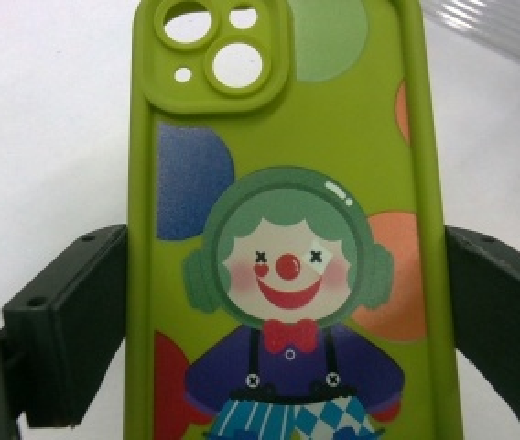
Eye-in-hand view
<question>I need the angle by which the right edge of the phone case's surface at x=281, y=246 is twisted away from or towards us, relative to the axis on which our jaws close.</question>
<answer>0 deg</answer>
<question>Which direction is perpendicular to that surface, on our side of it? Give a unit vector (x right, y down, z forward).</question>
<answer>[0.03, -0.13, -0.99]</answer>
